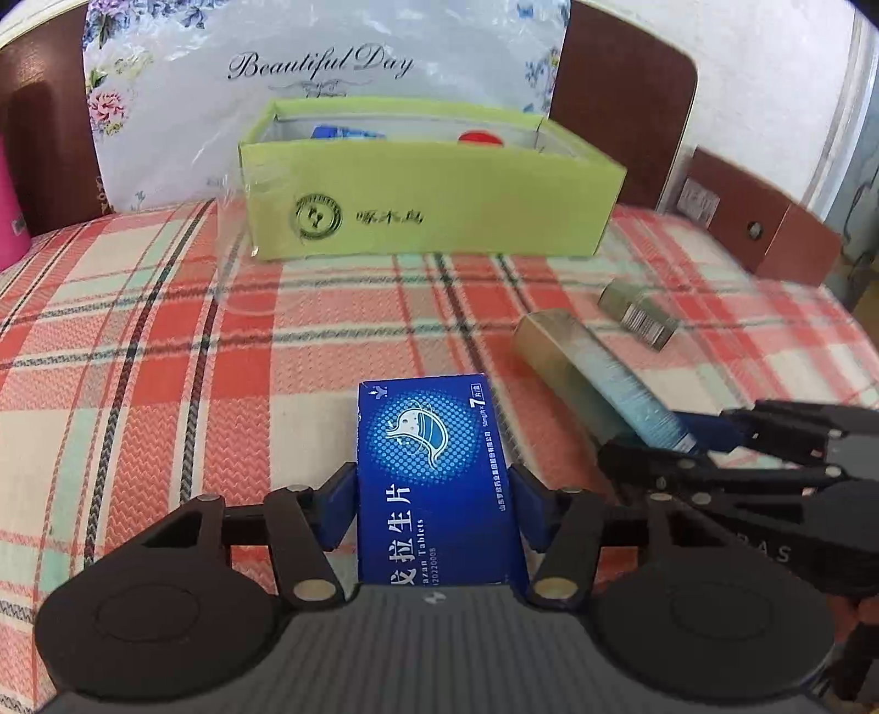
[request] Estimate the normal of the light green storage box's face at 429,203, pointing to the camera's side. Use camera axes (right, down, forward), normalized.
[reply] [0.22, 0.74, -0.64]
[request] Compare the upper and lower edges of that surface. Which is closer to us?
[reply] the upper edge
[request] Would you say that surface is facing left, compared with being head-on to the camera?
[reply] no
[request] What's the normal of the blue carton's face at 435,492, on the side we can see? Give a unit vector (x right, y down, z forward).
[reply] [0.01, -0.65, -0.76]
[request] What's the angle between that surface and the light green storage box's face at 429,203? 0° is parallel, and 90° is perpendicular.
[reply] 90°
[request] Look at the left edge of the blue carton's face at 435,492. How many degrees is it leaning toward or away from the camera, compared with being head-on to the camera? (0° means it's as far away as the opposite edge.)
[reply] 0°
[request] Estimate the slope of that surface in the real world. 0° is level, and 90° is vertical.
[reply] 9°
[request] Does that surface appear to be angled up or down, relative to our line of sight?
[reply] up
